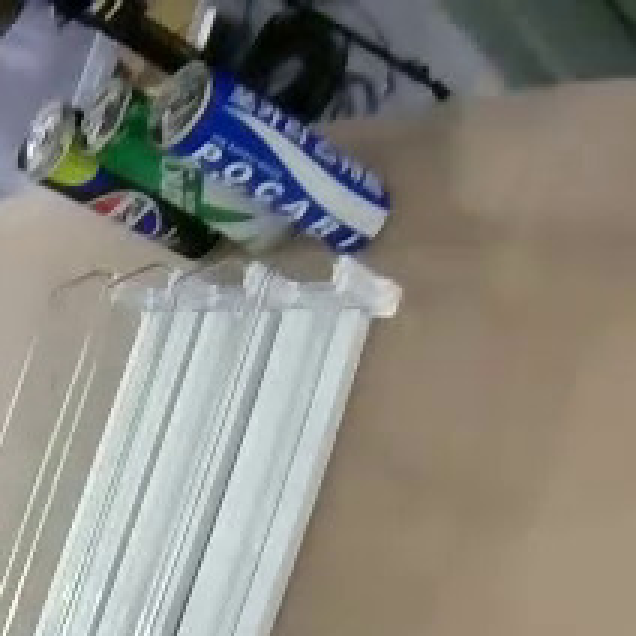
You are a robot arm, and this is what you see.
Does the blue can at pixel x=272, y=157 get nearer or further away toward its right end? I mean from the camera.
Further away.
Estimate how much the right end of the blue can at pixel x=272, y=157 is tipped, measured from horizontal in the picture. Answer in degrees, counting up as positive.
-32
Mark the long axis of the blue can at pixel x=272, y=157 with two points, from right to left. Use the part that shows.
x=381, y=227 and x=160, y=92
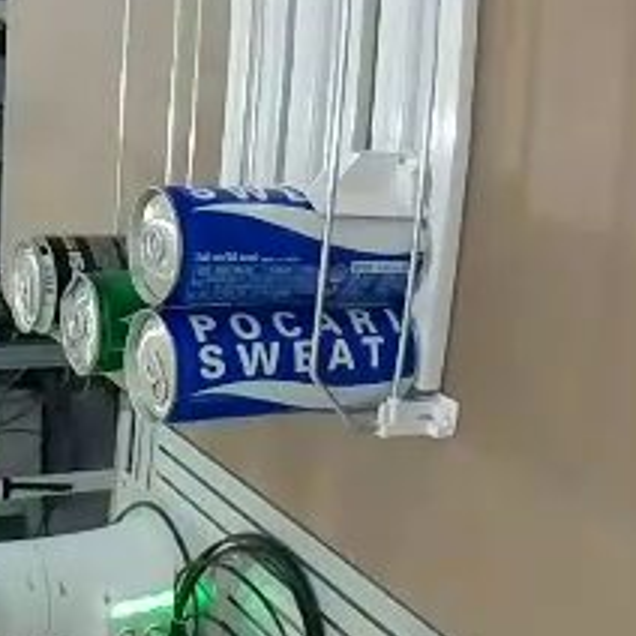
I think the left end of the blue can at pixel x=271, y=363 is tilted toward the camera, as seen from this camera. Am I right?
Yes.
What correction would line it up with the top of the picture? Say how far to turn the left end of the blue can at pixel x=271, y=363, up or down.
Turn it up by 1°.
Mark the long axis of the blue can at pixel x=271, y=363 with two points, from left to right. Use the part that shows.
x=126, y=365 and x=415, y=362
